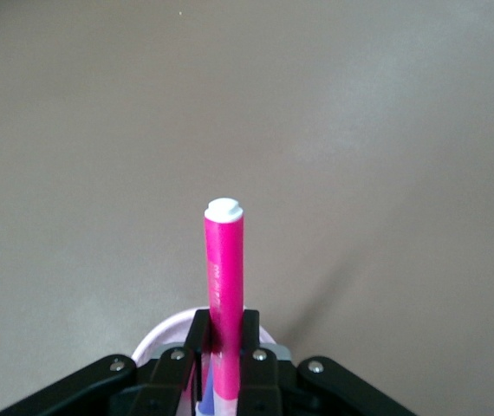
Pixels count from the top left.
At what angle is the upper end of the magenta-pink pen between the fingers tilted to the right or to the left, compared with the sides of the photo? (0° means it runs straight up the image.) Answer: left by 2 degrees
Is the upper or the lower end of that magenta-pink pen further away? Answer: lower
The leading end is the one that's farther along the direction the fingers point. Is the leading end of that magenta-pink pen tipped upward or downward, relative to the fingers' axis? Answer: down
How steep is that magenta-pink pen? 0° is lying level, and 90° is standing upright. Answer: 44 degrees
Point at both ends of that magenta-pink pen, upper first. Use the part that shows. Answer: (221, 198) and (229, 415)
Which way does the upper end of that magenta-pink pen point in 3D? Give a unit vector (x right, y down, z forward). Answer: x=0.00, y=-0.93, z=-0.36
